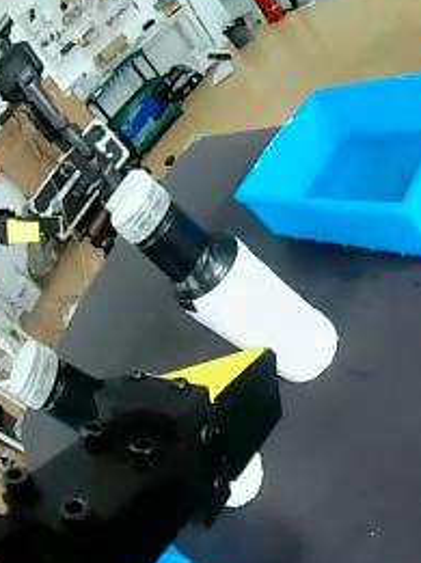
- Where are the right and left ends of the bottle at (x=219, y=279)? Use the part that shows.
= (x=331, y=360) and (x=116, y=187)
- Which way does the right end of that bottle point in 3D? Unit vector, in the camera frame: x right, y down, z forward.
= [0.74, 0.55, 0.40]
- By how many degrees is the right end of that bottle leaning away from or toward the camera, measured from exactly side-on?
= 26° away
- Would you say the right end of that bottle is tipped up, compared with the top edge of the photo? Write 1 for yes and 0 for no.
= 0
